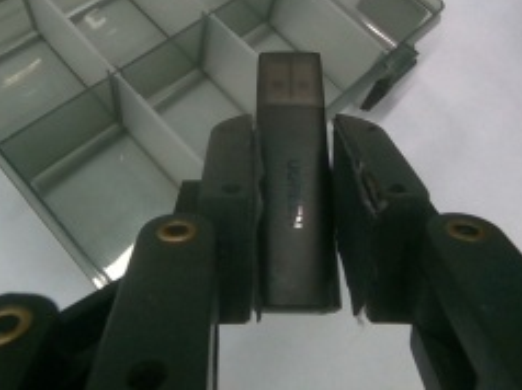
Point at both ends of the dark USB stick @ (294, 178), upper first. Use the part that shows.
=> (288, 51) and (300, 312)
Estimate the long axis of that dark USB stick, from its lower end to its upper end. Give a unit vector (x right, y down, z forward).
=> [-0.01, -0.96, 0.28]
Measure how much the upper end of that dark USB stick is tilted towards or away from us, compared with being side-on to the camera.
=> away from us by 20 deg
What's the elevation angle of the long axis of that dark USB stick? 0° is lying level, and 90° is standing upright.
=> 3 deg
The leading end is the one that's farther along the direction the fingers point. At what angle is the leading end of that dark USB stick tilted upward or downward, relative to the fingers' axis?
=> upward by 48 deg
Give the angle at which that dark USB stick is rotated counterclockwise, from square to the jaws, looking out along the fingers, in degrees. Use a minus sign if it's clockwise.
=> 0
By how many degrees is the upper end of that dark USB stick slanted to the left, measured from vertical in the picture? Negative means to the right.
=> 3
